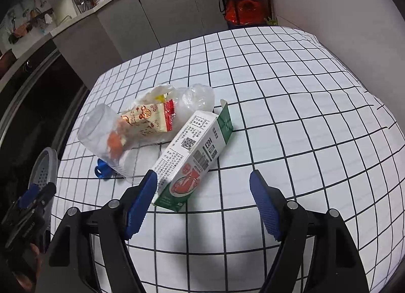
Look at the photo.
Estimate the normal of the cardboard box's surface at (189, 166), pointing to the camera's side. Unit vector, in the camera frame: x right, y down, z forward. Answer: (0.74, 0.37, -0.55)
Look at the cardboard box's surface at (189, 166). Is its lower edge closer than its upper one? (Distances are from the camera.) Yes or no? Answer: no
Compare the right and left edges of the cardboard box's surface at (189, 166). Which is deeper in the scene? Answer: the right edge
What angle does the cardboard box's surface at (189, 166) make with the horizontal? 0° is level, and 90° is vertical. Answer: 84 degrees
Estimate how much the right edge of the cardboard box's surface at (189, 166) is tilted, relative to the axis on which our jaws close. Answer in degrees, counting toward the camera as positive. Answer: -48
